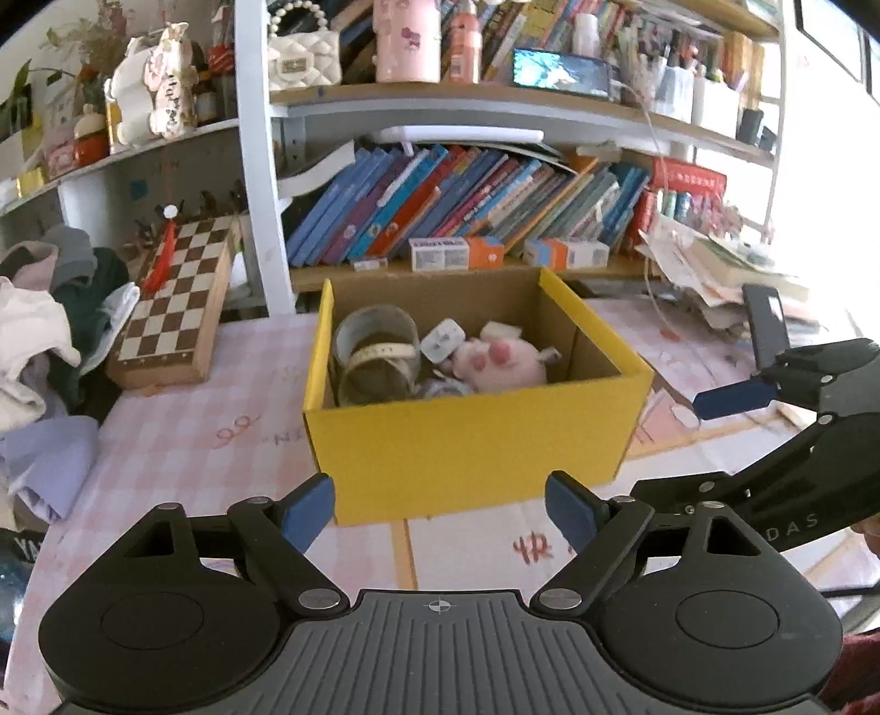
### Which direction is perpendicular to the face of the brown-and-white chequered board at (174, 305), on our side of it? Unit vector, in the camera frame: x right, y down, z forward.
(0.07, -0.53, -0.84)

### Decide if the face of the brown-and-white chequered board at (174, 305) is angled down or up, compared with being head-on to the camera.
up

